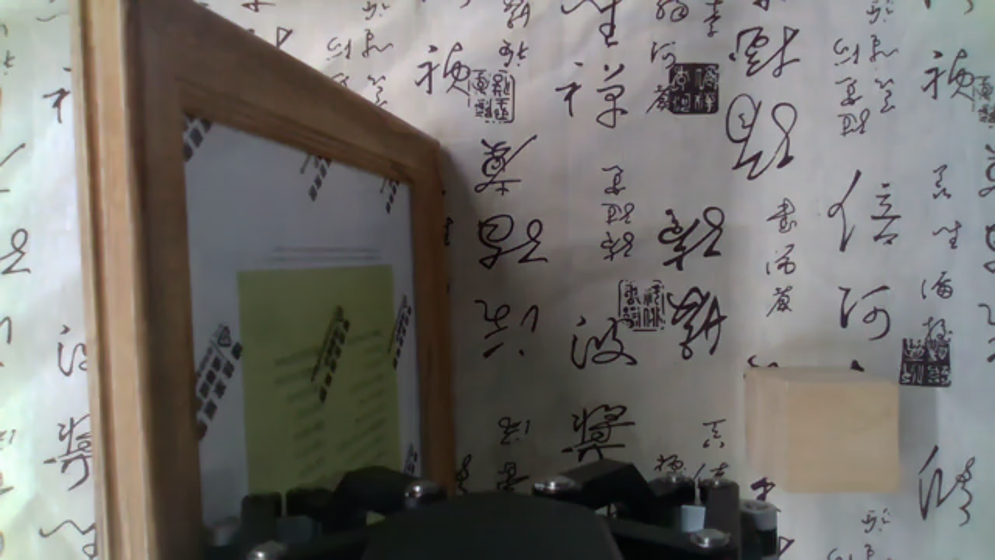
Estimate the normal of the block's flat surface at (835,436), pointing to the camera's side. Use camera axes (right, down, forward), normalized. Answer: (-0.02, 0.01, -1.00)
